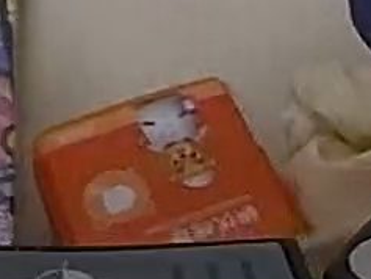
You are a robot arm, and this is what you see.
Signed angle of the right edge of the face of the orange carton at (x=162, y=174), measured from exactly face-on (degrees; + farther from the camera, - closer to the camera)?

-1

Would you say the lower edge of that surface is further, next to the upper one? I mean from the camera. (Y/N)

N

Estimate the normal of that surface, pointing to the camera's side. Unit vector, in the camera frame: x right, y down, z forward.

(-0.01, -0.41, -0.91)

